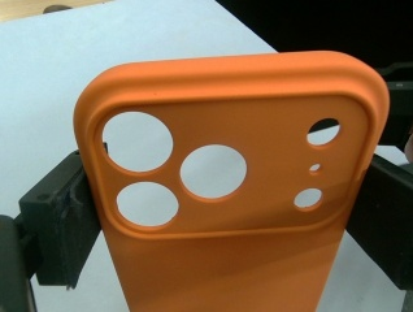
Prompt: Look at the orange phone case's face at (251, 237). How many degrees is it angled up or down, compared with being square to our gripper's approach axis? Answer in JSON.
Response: {"direction": "down", "degrees": 11}

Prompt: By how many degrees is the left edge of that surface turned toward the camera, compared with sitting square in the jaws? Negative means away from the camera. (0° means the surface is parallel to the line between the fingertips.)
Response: 0

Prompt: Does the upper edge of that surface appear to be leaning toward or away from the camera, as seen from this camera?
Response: toward

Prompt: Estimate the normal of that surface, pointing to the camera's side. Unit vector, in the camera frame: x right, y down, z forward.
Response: [0.06, 0.47, -0.88]

